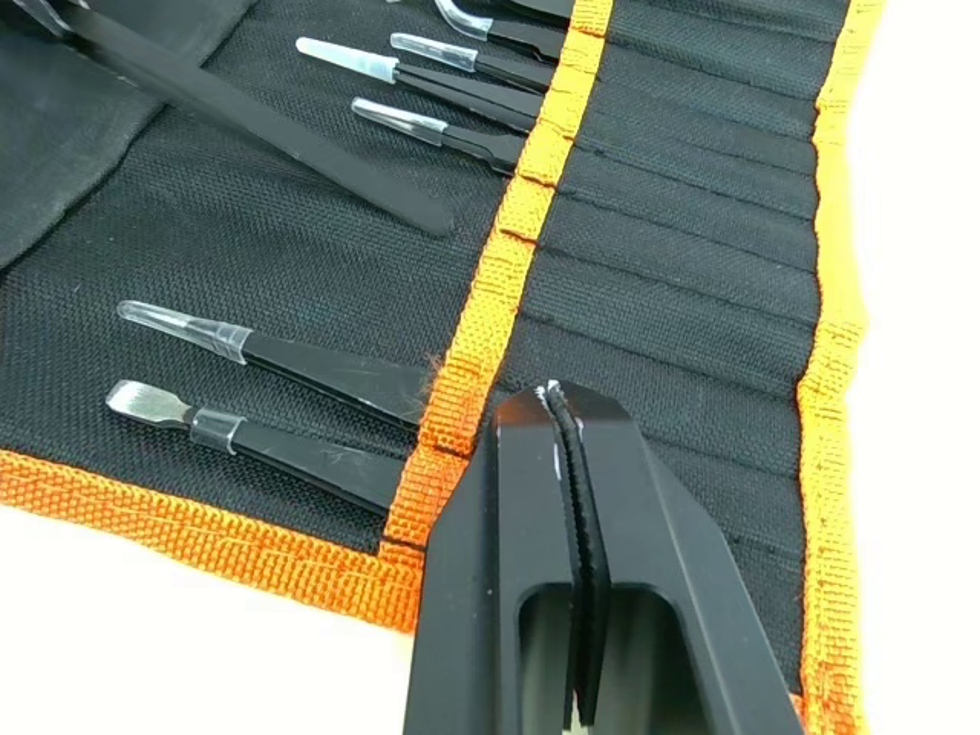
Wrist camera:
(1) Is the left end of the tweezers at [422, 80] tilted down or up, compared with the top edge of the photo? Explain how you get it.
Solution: Ends: left [296, 42]; right [538, 115]
Result: Up.
